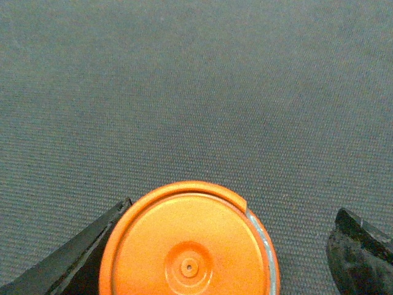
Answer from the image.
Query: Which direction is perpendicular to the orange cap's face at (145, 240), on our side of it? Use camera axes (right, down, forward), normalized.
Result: (-0.11, -0.35, -0.93)
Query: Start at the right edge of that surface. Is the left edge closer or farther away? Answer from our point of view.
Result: Farther away
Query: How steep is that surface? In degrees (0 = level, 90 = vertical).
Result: 11°
